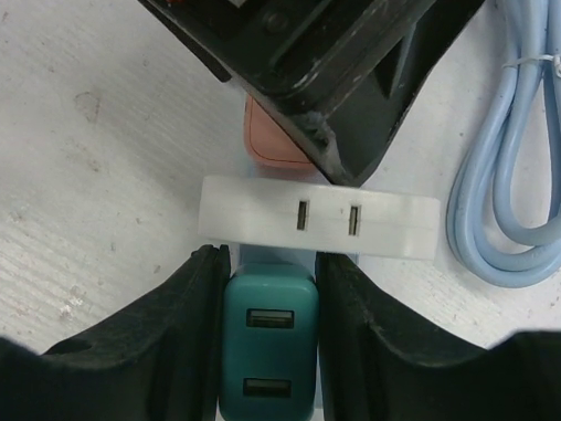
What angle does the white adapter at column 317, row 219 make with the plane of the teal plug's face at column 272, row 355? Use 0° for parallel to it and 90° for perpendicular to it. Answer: 0°
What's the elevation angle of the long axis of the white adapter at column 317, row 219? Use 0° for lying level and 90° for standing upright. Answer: 9°
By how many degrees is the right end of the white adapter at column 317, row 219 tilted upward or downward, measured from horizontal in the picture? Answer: downward by 8°
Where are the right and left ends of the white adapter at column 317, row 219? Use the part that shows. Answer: column 439, row 235 and column 200, row 203
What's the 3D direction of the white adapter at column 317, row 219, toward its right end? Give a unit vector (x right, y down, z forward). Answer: [0.99, 0.13, 0.03]
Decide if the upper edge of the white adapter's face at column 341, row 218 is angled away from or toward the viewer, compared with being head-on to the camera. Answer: toward the viewer
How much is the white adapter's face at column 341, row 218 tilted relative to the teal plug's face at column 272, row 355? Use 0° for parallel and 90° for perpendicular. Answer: 3°
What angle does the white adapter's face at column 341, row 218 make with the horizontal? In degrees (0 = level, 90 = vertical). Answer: 13°
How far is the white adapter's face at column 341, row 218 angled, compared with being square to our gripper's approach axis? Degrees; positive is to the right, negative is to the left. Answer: 3
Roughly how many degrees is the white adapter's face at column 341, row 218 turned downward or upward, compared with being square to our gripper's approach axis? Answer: upward by 44°
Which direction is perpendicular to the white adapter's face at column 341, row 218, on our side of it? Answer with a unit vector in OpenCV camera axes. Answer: [0.04, 0.12, -0.99]
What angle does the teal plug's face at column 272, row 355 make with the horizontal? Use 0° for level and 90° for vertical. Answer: 16°
